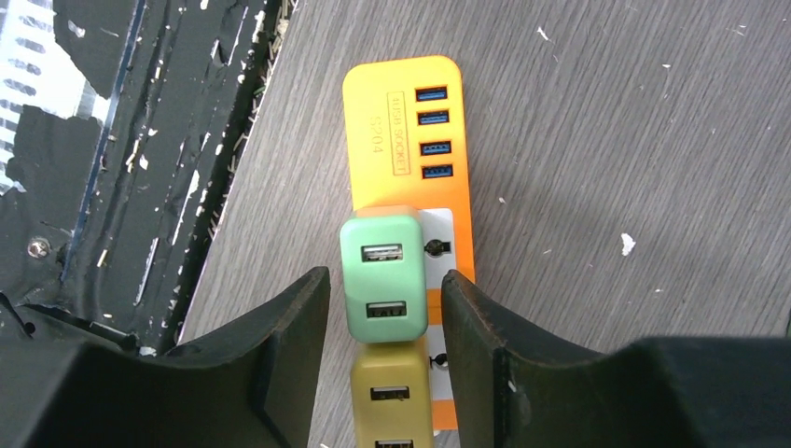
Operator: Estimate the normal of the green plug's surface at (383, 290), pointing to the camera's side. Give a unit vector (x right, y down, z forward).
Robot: [-0.07, 0.13, -0.99]
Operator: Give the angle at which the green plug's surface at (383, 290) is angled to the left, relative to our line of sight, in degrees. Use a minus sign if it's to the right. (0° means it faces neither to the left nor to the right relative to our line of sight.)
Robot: 6
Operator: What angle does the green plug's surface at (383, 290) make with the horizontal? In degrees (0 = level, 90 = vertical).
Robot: 2°
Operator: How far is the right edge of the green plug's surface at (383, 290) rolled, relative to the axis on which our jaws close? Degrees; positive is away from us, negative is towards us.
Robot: -5
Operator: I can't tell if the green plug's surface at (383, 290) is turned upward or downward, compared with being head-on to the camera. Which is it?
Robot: Downward
